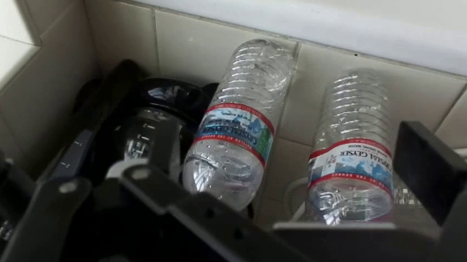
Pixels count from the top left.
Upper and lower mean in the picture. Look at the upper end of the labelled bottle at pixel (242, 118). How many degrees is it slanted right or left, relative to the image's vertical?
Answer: 21° right.
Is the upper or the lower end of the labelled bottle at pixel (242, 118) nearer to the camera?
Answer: Lower.
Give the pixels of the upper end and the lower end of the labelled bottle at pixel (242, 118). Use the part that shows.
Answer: (273, 38) and (211, 199)
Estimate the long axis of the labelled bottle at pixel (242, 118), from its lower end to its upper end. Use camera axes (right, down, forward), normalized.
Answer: x=0.30, y=-0.75, z=0.59
